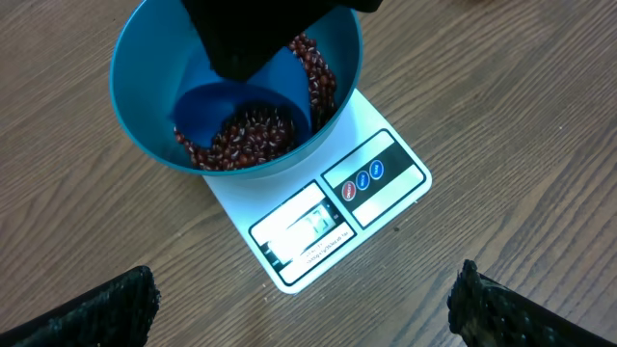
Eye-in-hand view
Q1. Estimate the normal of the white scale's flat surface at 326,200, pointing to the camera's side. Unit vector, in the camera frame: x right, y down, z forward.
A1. x=-0.07, y=-0.24, z=-0.97

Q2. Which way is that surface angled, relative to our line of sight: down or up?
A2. Up

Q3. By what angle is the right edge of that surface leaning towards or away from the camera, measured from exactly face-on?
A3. 1 deg towards

